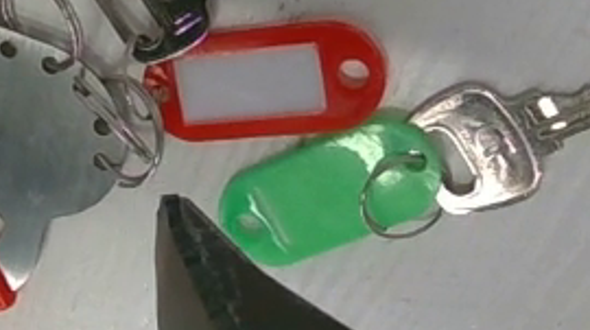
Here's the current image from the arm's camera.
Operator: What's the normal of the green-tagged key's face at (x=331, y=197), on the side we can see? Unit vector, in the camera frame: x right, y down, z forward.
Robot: (-0.25, 0.39, -0.88)
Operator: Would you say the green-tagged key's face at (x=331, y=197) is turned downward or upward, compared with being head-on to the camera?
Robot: down
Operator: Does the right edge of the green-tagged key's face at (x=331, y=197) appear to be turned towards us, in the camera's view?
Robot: yes
